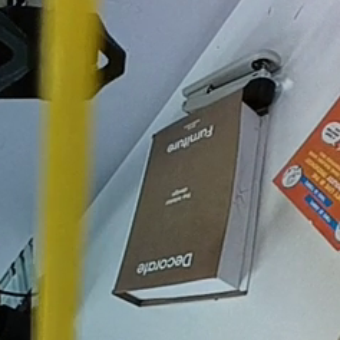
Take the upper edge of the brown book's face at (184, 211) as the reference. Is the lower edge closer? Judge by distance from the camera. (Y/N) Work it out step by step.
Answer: Normal (right, down, forward): [-0.71, -0.48, -0.51]
Result: Y
